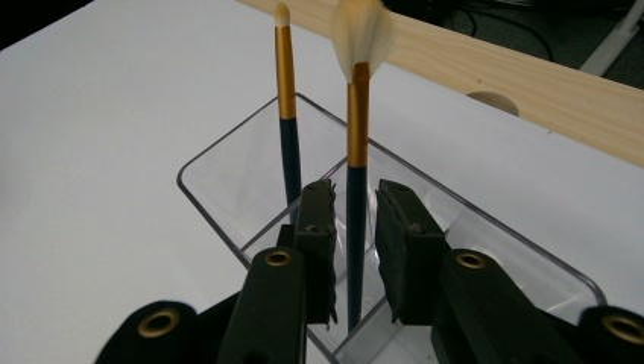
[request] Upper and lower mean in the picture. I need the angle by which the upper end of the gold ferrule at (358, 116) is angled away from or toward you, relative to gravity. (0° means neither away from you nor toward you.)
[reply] away by 33°
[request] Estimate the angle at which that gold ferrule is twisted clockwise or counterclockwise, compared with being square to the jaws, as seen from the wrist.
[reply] 0°
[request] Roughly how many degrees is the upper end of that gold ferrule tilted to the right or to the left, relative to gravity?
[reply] right by 10°
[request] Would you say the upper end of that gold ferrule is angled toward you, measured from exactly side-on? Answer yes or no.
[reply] yes
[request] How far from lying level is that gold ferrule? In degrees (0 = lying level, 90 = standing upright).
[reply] 56°
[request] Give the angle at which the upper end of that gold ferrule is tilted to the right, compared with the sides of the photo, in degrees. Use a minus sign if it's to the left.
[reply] 3
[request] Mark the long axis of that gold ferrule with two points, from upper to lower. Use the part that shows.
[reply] (361, 62) and (356, 166)
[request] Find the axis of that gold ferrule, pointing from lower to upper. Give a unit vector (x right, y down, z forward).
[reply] x=0.01, y=-0.92, z=-0.39
